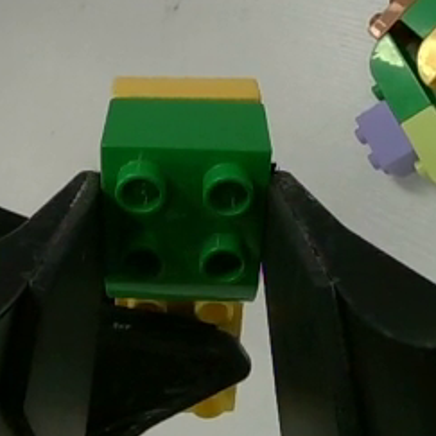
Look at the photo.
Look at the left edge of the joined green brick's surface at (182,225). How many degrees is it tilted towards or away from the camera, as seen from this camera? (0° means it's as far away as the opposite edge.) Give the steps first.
Normal (right, down, forward): [0.06, 0.50, -0.87]
Result: 1° towards the camera.
